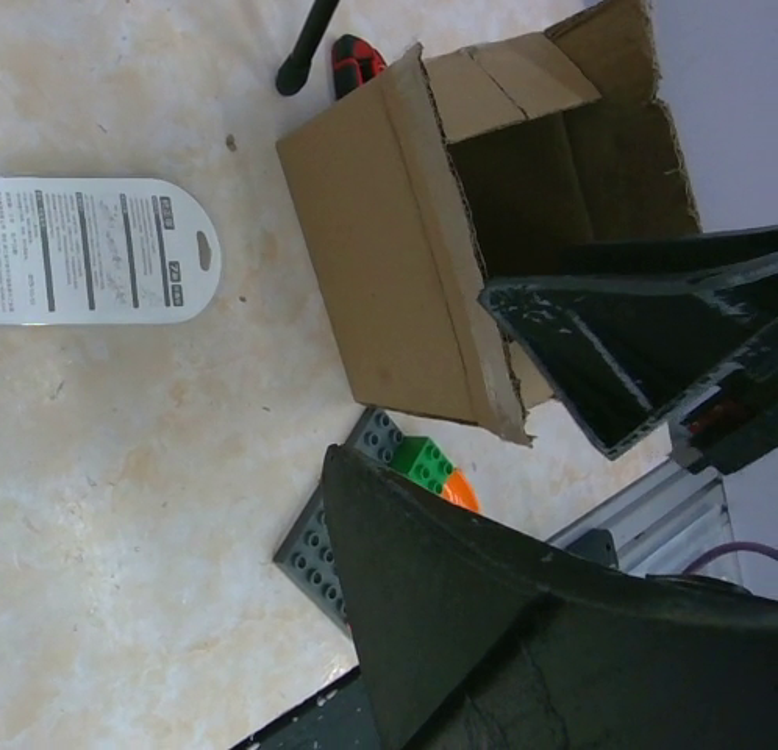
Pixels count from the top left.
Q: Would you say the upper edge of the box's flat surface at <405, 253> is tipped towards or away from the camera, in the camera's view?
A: towards the camera
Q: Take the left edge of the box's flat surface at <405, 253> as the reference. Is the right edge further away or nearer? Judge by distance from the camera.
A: nearer
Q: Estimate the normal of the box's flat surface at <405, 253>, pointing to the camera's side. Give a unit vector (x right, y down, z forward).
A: (-0.79, 0.33, -0.51)
